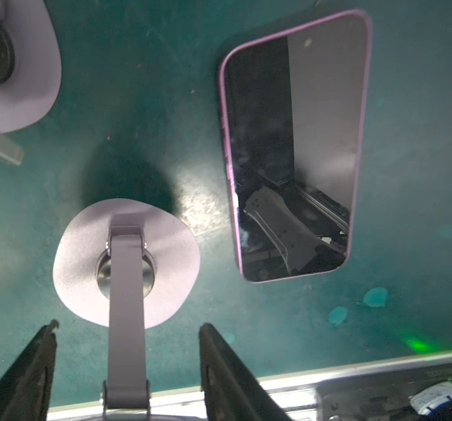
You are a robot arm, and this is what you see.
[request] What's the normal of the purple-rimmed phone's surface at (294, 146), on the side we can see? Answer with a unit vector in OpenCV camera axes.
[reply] [0.30, 0.41, -0.86]
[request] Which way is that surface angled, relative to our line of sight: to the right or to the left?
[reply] Right.
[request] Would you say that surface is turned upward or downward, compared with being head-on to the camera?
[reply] Down.
